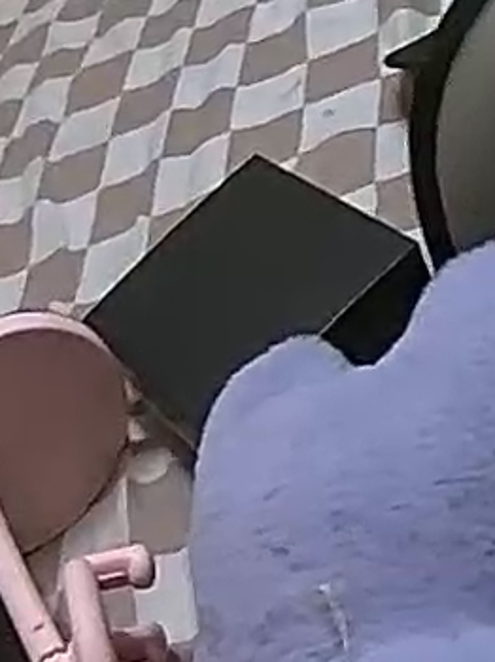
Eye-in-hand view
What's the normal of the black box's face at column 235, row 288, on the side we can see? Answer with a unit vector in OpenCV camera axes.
(-0.46, -0.63, -0.62)
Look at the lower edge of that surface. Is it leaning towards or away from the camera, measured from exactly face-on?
Towards.
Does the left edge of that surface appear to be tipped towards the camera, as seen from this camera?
No.
